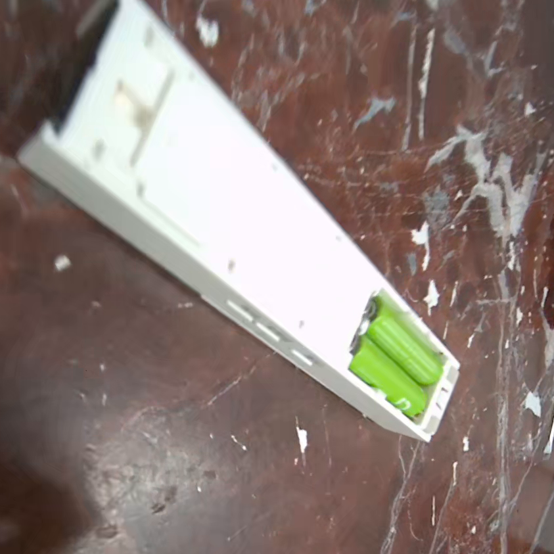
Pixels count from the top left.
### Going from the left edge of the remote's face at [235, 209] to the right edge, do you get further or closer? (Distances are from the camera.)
further

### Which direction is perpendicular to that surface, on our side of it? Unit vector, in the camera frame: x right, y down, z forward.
x=0.68, y=0.04, z=-0.73

